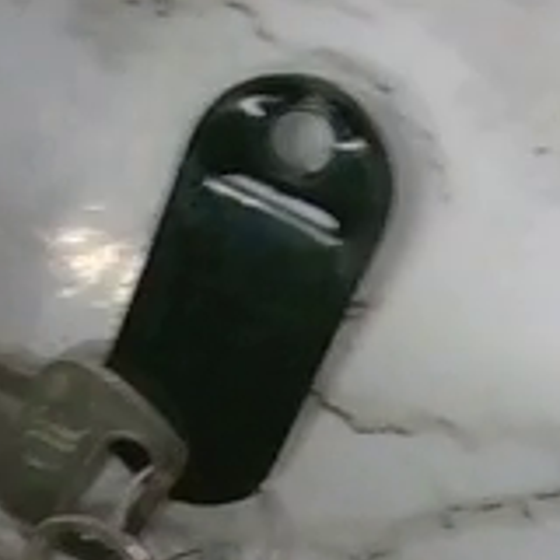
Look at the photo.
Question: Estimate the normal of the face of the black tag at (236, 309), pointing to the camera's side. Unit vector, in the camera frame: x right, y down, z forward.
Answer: [-0.22, 0.26, -0.94]

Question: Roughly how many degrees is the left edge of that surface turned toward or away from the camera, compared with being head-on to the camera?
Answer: Away from the camera by 15°

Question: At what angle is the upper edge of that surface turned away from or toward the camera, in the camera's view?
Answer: Toward the camera by 16°

